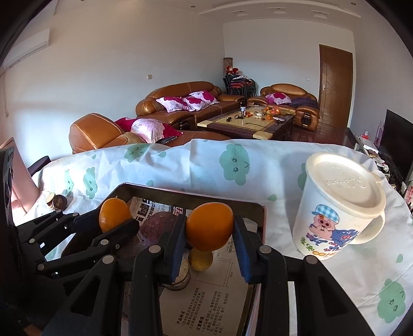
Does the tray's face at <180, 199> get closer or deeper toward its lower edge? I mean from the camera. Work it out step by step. Normal (right, down, forward): [-0.26, 0.61, -0.75]
Result: Deeper.
